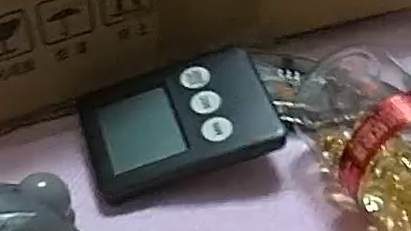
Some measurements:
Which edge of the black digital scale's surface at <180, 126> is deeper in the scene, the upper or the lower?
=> The upper edge
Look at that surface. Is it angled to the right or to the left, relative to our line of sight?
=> To the left
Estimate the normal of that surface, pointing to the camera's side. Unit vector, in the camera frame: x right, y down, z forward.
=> x=-0.16, y=-0.65, z=-0.74
